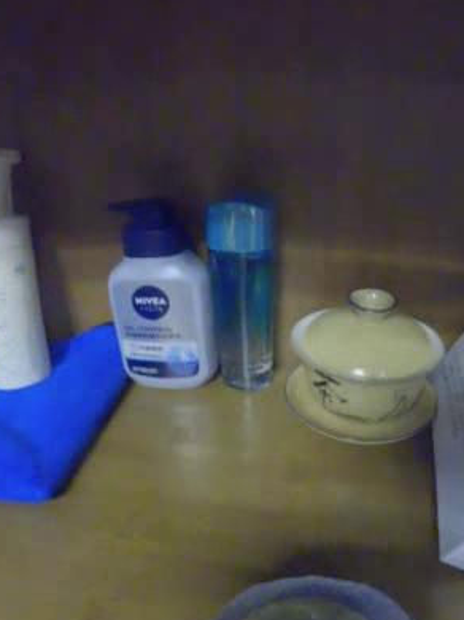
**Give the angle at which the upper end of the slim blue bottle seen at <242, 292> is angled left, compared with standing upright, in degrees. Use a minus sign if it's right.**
1

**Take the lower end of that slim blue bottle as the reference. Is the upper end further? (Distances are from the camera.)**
no

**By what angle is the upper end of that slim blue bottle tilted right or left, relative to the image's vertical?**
4 degrees left

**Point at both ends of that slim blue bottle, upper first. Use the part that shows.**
<236, 194> and <250, 390>

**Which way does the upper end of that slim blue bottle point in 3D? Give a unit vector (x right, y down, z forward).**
x=-0.08, y=-0.88, z=-0.47

